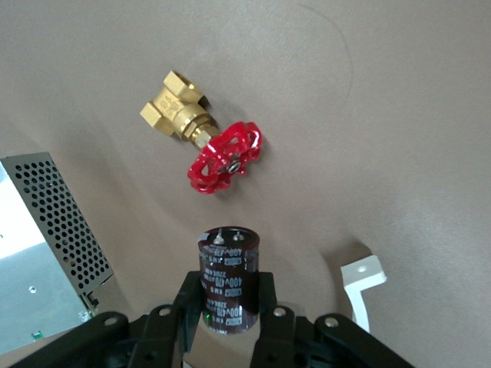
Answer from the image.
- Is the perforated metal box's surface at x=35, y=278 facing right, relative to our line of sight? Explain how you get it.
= Normal (right, down, forward): [-0.16, 0.20, -0.97]
Result: no
